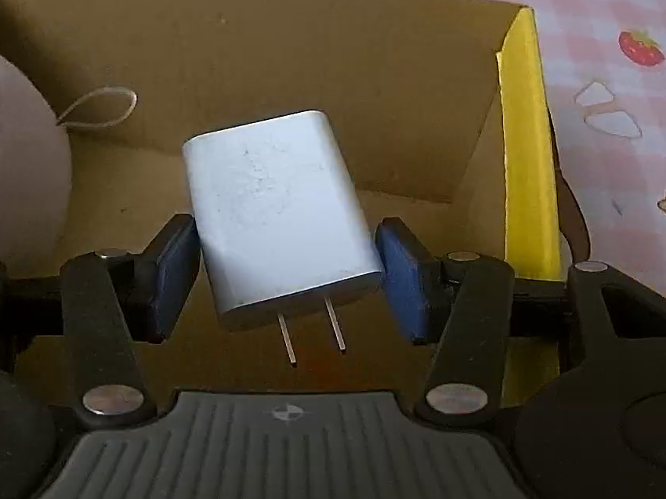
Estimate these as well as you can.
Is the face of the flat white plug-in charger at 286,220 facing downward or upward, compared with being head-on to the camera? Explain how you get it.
Normal (right, down, forward): (0.02, -0.39, -0.92)
Result: Upward
